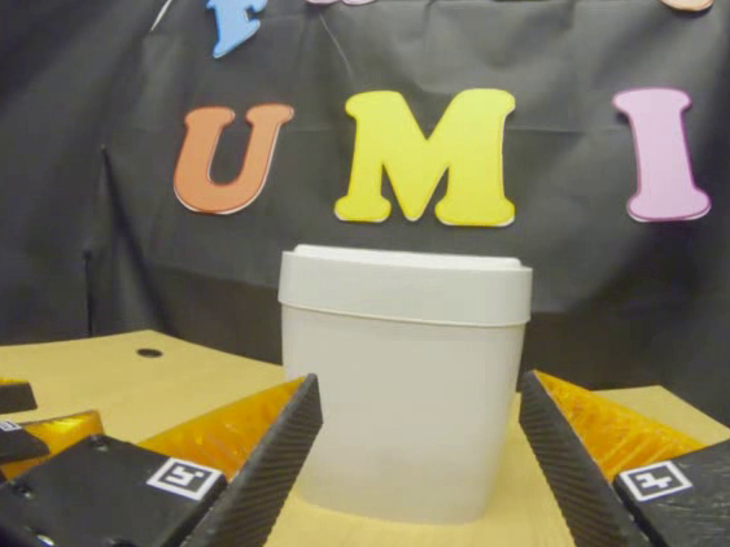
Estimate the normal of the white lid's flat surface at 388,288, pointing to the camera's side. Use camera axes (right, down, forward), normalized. [-0.25, 0.06, -0.97]
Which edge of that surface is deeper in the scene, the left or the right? Left
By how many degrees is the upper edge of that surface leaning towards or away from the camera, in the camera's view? 6 degrees towards
